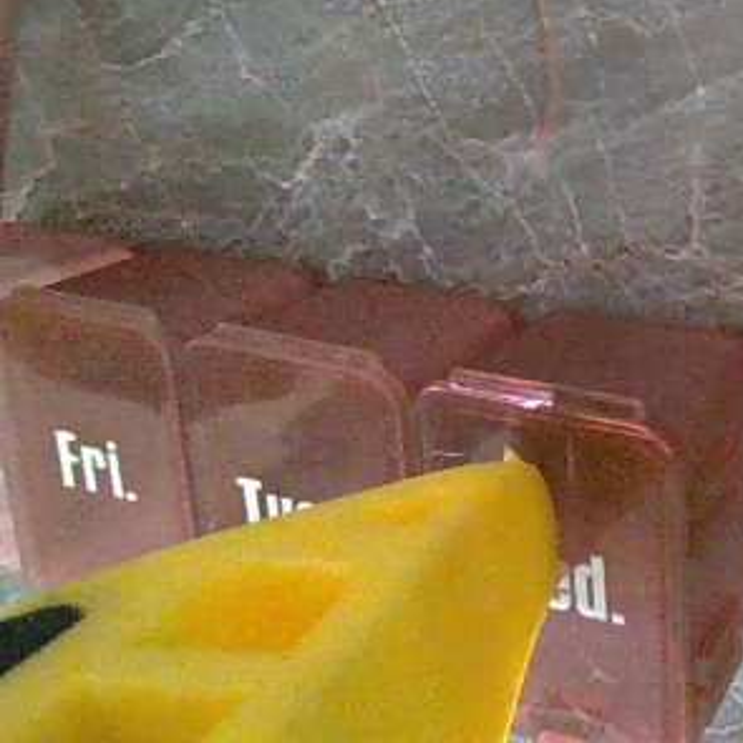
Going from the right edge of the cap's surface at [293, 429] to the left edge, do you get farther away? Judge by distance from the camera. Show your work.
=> Normal (right, down, forward): x=-0.63, y=0.36, z=-0.68
Result: yes
